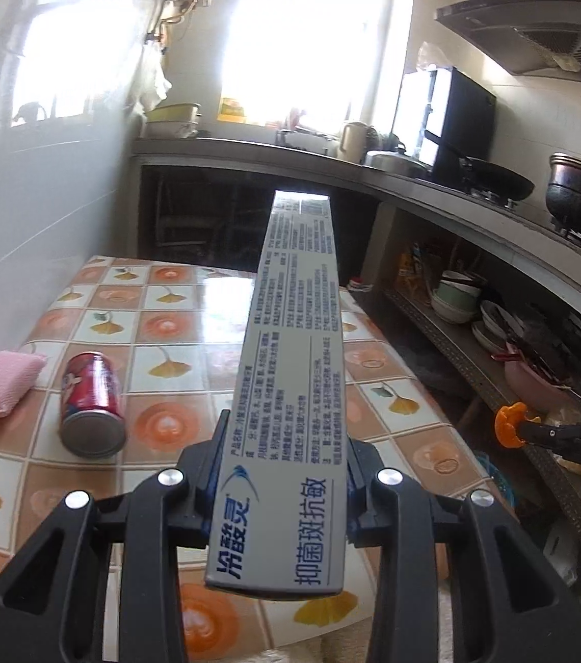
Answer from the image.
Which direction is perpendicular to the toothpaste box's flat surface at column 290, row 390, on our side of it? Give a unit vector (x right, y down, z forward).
(0.04, -0.68, -0.73)

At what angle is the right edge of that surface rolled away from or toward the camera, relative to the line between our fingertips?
0 degrees

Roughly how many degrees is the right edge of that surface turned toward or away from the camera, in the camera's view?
3 degrees away from the camera

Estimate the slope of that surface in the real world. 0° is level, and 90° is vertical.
18 degrees

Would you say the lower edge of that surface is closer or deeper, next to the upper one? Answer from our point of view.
Closer

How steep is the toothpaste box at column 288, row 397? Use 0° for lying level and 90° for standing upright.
16 degrees

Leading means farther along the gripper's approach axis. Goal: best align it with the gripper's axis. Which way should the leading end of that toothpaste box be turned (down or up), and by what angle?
Turn it 34 degrees down

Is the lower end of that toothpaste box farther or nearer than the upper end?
Nearer

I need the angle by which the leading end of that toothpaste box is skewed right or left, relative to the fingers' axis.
7 degrees right

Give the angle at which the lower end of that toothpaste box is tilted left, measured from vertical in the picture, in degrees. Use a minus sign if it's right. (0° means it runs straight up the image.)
5

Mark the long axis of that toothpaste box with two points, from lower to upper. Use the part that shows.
column 268, row 598 and column 303, row 193

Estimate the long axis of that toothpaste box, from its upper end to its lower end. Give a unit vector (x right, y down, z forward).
(-0.06, 0.73, -0.68)

